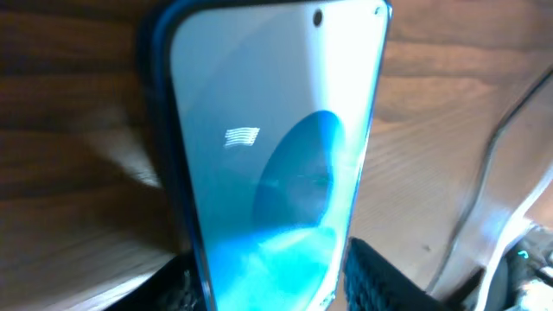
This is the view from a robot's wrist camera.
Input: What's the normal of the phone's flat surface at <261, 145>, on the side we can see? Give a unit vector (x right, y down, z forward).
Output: x=0.56, y=0.40, z=-0.73
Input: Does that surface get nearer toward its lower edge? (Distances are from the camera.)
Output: No.
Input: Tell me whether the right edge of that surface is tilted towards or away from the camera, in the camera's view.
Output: Away from the camera.
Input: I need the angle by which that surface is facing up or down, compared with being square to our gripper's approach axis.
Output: Down by 3 degrees.
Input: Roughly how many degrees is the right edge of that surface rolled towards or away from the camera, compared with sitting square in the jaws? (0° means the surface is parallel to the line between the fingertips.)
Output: Away from the camera by 34 degrees.
